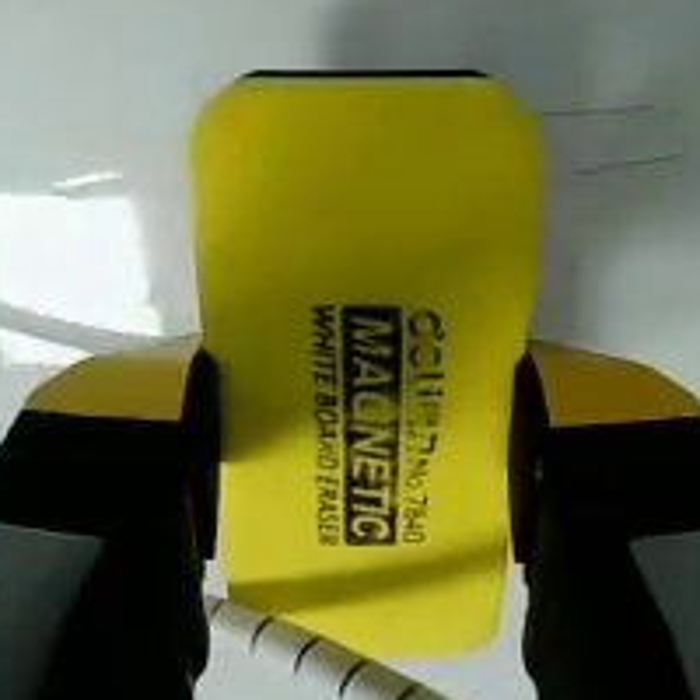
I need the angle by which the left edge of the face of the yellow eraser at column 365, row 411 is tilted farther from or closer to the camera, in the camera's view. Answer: 2 degrees farther.
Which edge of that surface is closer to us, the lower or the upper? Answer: Upper.
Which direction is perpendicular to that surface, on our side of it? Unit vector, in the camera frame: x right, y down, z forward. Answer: [-0.05, 0.43, -0.90]
